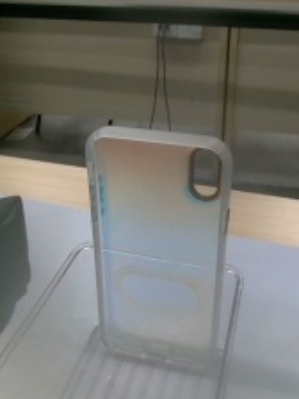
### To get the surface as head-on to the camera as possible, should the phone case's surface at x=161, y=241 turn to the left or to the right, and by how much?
turn it right by 17°

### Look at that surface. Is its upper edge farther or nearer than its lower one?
nearer

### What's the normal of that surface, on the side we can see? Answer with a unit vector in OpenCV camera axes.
(-0.26, 0.52, -0.82)

